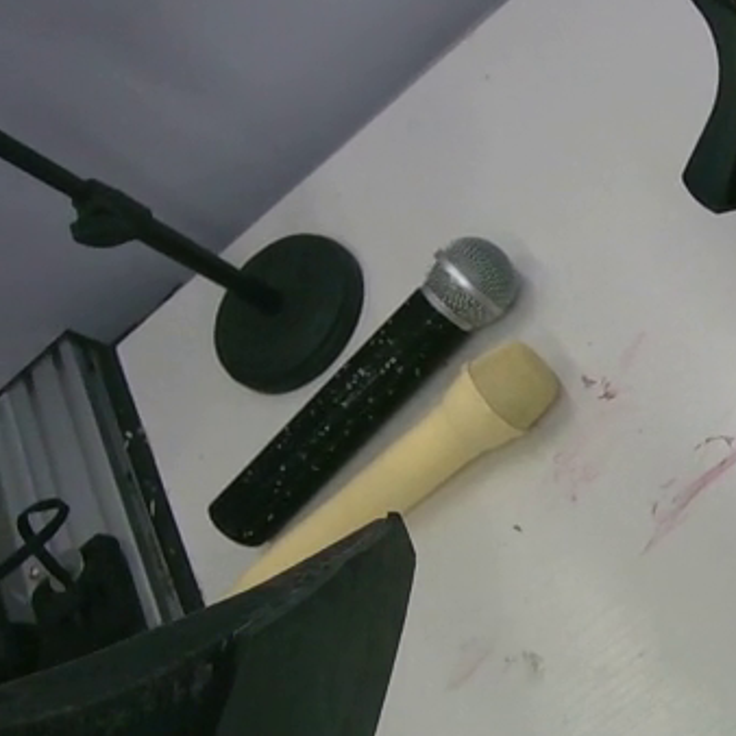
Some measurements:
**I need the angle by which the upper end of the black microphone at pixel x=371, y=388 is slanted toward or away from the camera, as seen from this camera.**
Toward by 19°

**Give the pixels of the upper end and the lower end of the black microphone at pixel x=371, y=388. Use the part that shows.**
x=504, y=253 and x=227, y=536

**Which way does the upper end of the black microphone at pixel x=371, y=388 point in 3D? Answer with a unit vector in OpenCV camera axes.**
x=0.65, y=-0.70, z=-0.29

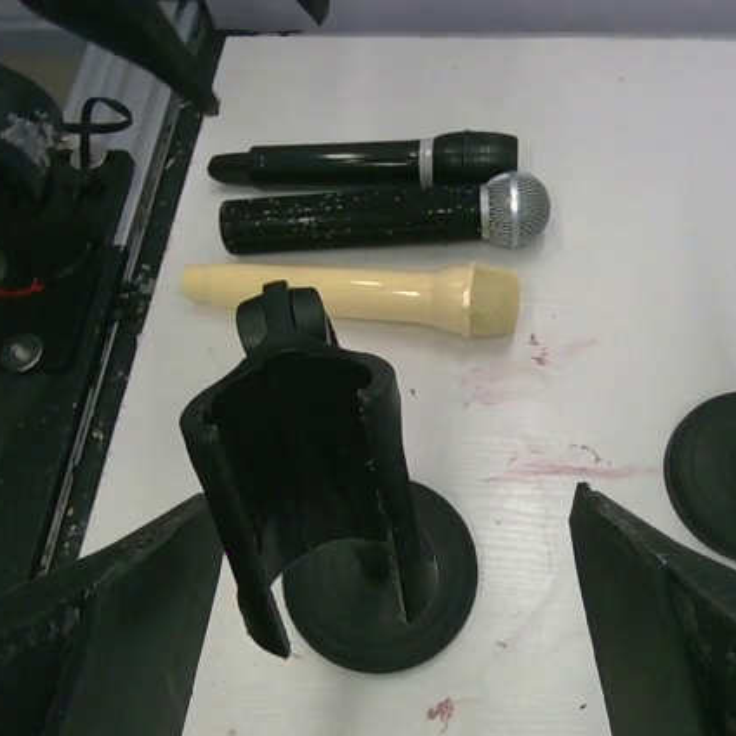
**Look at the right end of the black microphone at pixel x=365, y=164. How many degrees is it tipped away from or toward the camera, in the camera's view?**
Toward by 14°

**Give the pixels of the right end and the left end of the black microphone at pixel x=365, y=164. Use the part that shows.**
x=518, y=156 and x=208, y=173

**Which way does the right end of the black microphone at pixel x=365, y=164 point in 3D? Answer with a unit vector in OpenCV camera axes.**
x=0.97, y=-0.01, z=-0.23

